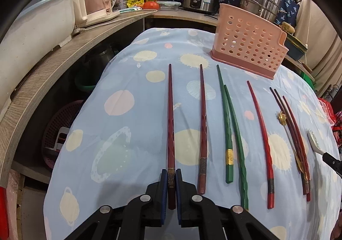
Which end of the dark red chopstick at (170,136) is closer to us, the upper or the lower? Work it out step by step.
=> Ends: upper (169,63); lower (171,210)
Axis, lower to upper (right, down, forward): (-0.01, -0.78, 0.63)
Result: lower
